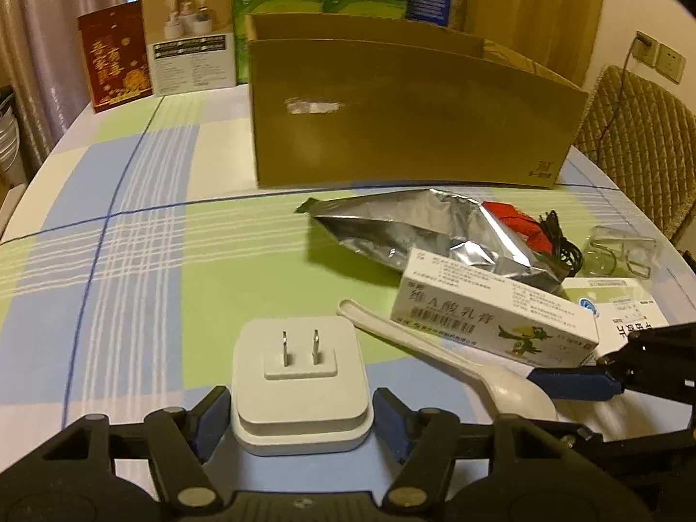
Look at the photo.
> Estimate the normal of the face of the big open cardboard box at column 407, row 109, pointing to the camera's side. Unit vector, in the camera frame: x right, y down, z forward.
x=0.23, y=0.71, z=-0.66
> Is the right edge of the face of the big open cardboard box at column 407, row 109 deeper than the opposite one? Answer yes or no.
yes
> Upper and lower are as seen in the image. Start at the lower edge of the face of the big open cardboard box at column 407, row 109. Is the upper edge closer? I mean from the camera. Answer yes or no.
yes
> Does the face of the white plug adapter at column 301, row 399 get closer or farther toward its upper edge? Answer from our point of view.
farther
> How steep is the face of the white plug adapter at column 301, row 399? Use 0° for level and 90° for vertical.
2 degrees
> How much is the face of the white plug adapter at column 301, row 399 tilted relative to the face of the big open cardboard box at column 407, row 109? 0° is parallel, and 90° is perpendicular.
87 degrees
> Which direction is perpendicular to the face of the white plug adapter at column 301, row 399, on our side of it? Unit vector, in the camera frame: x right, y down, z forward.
x=0.11, y=-0.74, z=-0.67
